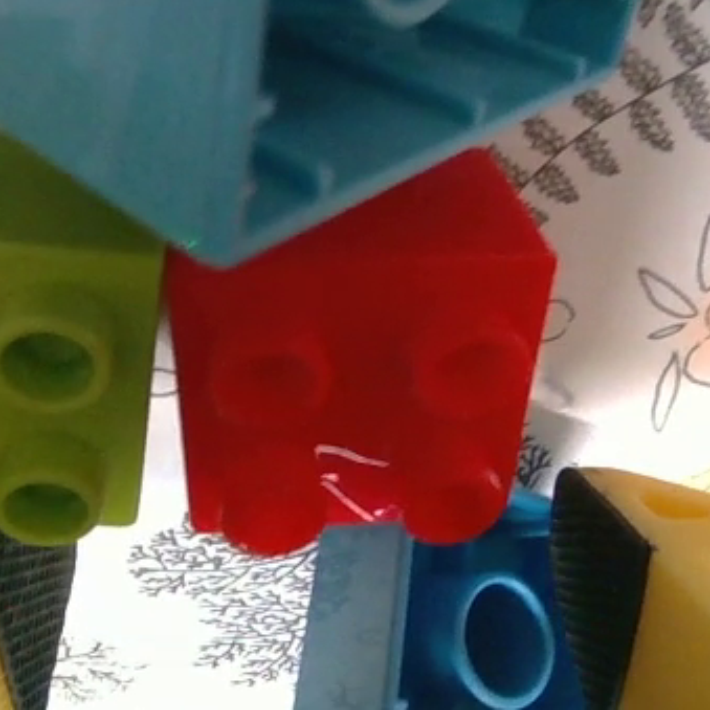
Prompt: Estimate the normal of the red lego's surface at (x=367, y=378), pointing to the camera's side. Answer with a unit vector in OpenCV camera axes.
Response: x=0.14, y=0.58, z=-0.81

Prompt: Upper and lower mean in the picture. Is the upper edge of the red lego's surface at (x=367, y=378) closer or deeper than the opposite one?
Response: Closer.

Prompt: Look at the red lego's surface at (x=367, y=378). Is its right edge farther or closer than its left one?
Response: Farther.

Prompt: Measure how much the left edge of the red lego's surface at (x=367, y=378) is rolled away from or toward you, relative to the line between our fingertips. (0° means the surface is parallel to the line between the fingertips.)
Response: 5° toward.

